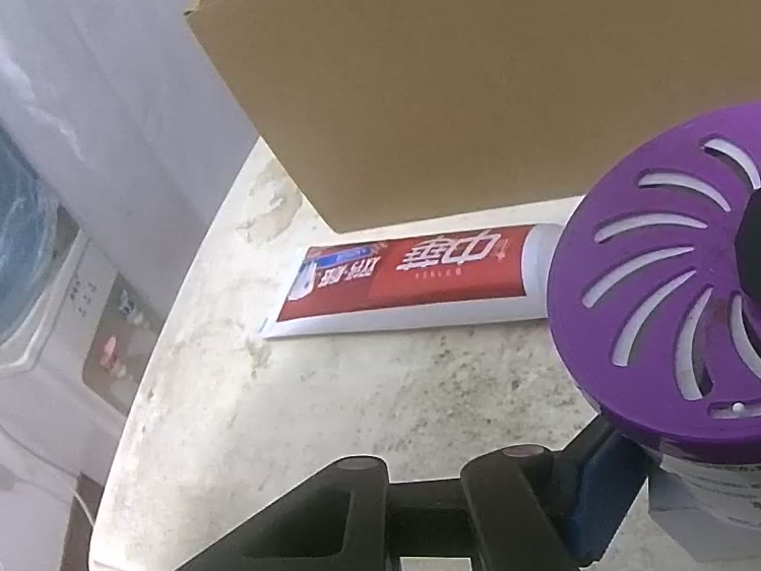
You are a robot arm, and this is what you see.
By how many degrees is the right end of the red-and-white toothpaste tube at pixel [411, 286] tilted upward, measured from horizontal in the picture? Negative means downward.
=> 8
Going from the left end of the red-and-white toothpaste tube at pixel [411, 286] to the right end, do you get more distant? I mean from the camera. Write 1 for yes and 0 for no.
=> 0
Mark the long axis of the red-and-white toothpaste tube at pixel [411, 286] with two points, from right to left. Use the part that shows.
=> [567, 264] and [256, 307]
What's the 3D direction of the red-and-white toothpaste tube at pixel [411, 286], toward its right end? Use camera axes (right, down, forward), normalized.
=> x=0.72, y=-0.10, z=-0.69
